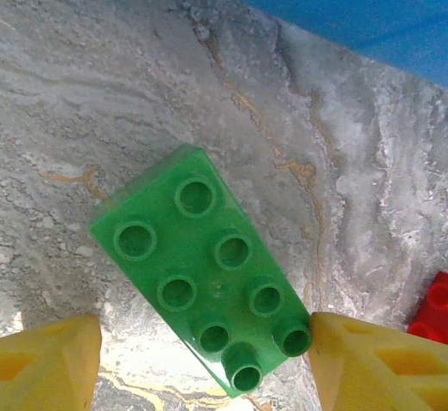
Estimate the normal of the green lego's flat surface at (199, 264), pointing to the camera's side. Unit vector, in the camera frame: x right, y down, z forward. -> x=0.26, y=0.28, z=-0.92
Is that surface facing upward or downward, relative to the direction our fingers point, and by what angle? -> up by 9°
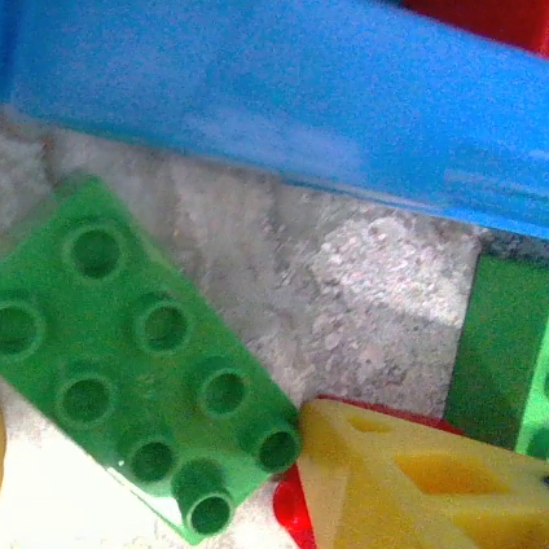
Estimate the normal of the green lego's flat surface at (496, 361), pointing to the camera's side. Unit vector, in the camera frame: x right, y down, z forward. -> x=-0.86, y=-0.03, z=-0.51
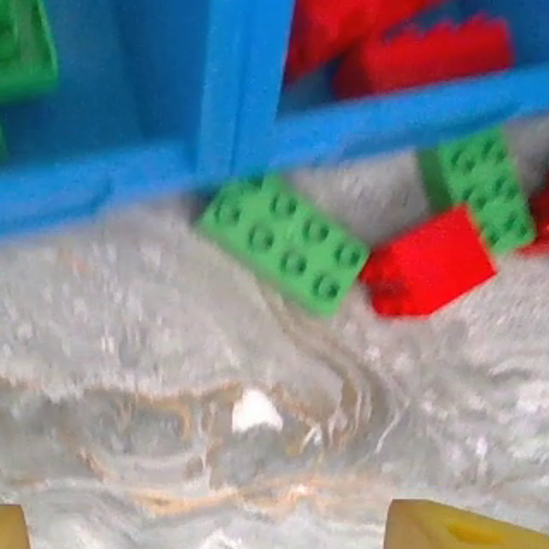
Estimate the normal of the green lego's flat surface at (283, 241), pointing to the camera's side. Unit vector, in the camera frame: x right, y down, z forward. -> x=0.29, y=-0.04, z=-0.96
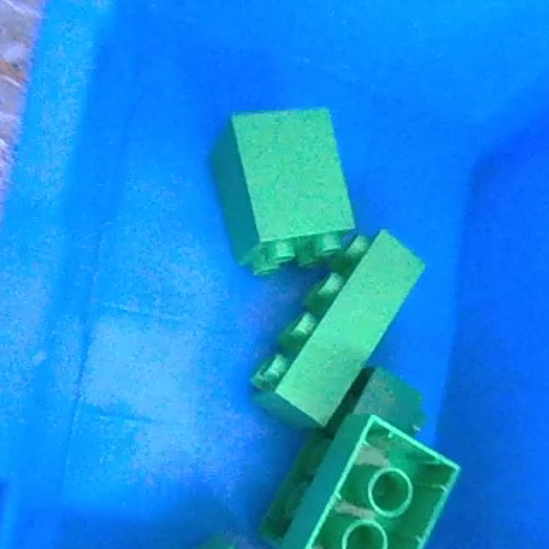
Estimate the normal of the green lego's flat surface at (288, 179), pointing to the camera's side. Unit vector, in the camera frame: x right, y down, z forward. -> x=0.24, y=-0.22, z=-0.95
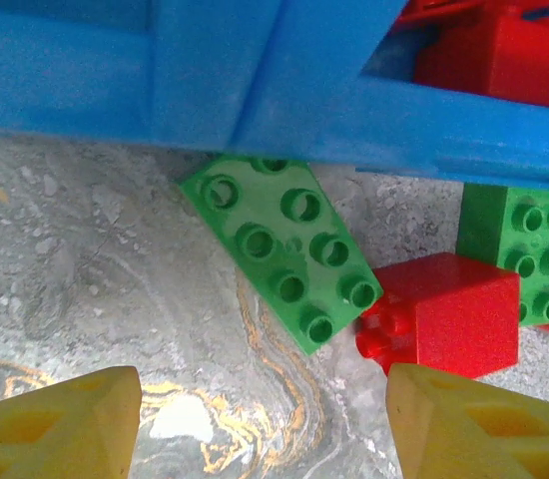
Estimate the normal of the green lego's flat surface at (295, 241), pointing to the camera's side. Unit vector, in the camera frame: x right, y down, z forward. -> x=0.31, y=0.20, z=-0.93
